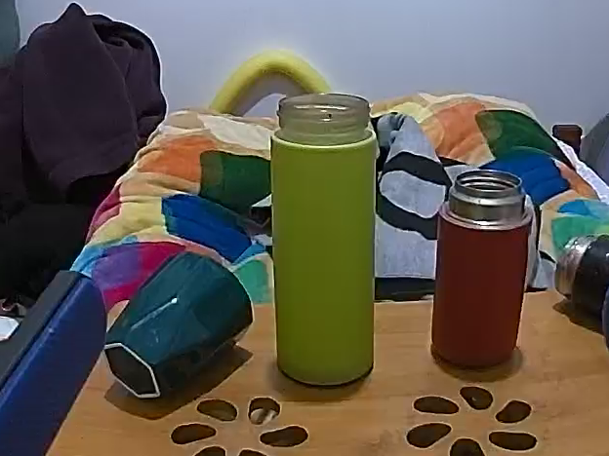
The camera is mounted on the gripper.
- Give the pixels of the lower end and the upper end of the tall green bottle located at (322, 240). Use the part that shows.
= (327, 385) and (320, 94)
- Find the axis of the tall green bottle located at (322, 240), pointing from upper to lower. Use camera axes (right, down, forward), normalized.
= (0.03, 0.94, 0.33)
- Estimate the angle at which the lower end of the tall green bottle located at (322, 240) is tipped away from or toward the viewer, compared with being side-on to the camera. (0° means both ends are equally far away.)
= 22° away from the viewer
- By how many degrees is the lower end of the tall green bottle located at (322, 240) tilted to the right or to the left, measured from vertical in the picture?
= 1° to the right
